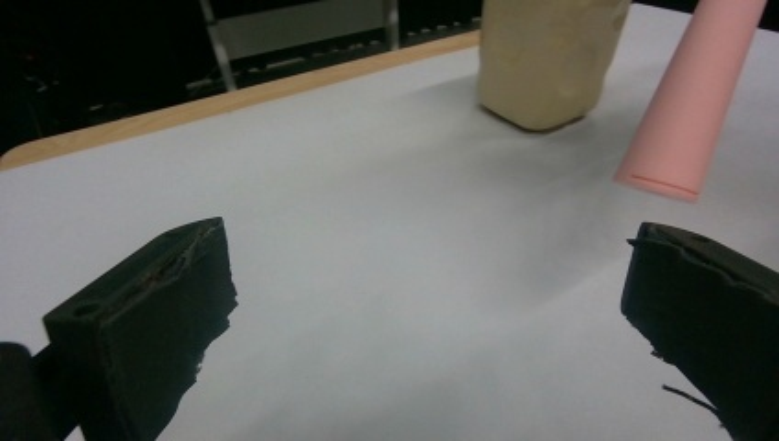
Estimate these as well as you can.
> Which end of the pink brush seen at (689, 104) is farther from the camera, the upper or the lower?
Upper.
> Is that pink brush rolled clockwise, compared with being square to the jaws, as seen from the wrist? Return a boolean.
True
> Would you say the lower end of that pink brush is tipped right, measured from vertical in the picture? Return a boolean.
False
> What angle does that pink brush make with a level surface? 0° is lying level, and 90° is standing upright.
33°.
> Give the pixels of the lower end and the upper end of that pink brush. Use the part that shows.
(653, 190) and (734, 0)
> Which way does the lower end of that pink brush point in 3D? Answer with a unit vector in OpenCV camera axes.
(-0.45, 0.88, -0.14)
